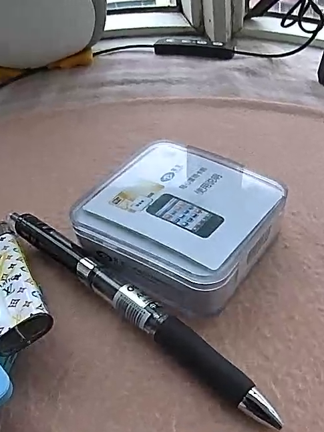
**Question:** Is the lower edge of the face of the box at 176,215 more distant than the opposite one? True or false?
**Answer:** False

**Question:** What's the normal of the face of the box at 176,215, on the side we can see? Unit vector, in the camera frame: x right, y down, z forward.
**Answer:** x=-0.07, y=-0.73, z=-0.69

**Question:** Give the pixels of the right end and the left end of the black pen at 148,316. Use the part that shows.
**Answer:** 279,430 and 10,213

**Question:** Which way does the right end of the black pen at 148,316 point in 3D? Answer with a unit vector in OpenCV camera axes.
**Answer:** x=0.74, y=0.48, z=-0.48

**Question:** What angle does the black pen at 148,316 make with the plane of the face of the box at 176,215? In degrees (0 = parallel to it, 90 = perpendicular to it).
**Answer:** 4 degrees

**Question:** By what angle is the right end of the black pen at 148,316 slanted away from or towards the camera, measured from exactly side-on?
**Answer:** 26 degrees towards

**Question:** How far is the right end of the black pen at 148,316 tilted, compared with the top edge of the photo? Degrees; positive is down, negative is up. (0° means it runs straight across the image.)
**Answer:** 39

